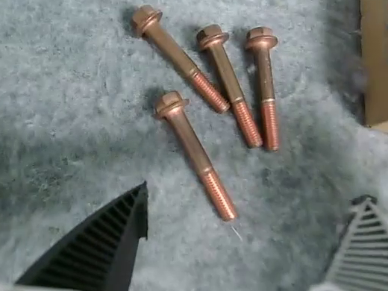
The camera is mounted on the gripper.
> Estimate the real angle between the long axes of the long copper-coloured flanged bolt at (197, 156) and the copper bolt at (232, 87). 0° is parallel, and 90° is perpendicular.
8 deg.
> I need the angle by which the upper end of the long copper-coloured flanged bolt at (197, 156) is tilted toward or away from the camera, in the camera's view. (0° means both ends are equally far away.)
0 deg.
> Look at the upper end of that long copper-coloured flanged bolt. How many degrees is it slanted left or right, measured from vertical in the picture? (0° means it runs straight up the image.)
Left by 28 deg.
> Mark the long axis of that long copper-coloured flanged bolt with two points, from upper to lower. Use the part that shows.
(164, 94) and (232, 219)
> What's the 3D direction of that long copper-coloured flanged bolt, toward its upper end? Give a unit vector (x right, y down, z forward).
x=-0.48, y=-0.88, z=0.03
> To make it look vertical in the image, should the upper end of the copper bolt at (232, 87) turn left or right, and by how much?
Turn it right by 22 deg.
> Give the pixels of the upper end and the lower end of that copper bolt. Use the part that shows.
(207, 26) and (256, 147)
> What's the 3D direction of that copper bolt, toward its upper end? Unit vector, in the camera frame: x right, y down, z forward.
x=-0.36, y=-0.93, z=0.06
